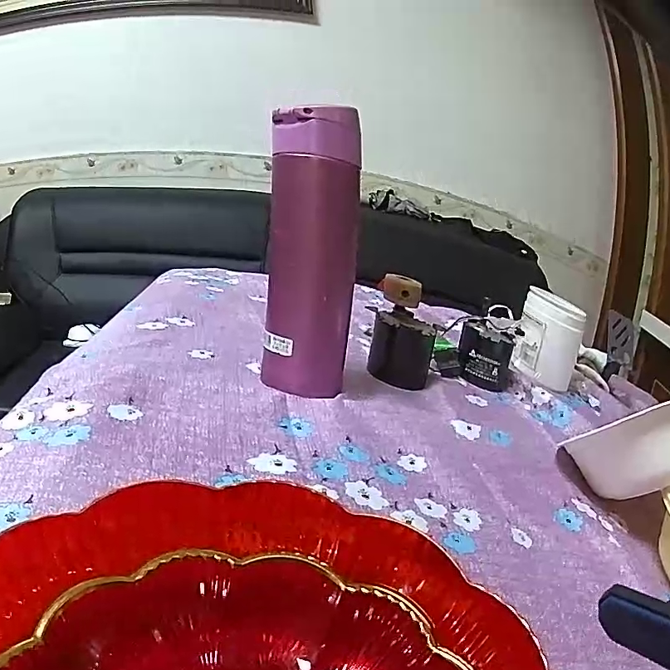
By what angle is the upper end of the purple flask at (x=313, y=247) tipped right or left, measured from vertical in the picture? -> Right by 2°.
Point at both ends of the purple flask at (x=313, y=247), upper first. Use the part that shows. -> (x=311, y=102) and (x=301, y=396)
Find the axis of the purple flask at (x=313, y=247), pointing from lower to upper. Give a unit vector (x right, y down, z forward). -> [0.14, -0.98, -0.16]
